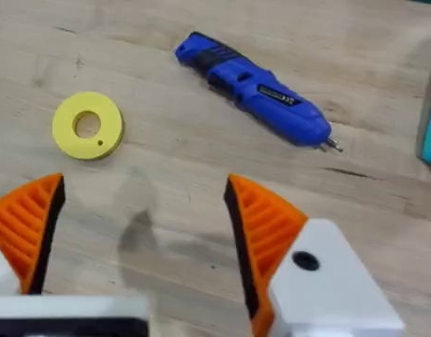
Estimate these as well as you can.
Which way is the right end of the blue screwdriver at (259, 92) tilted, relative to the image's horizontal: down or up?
down
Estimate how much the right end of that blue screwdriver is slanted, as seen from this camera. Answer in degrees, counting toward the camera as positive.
6
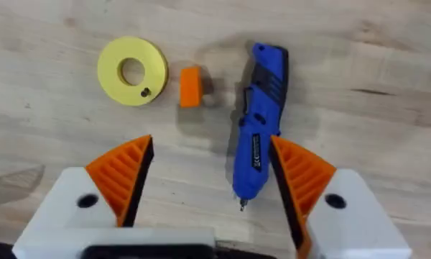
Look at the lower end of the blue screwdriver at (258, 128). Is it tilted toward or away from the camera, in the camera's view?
away
